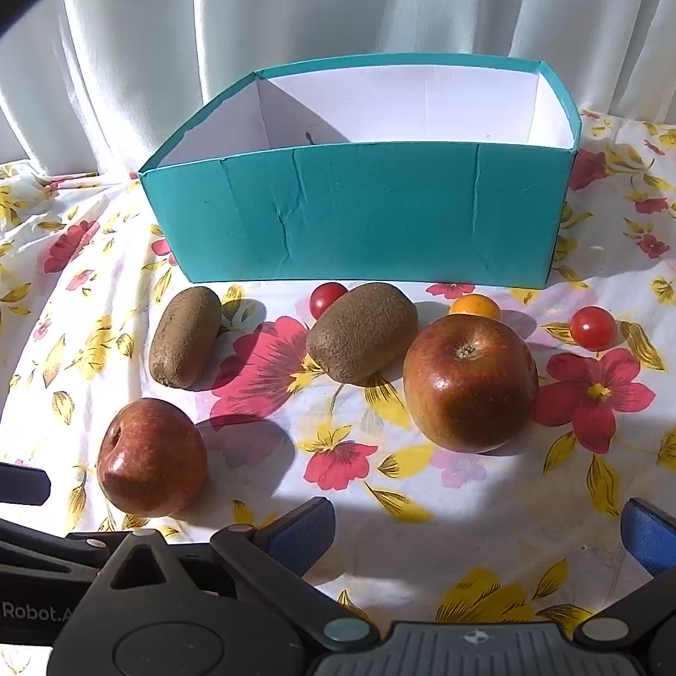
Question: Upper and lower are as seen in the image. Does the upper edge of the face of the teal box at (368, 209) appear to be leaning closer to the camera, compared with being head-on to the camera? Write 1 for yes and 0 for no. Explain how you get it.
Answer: Normal (right, down, forward): (-0.19, 0.79, -0.58)
Result: 1

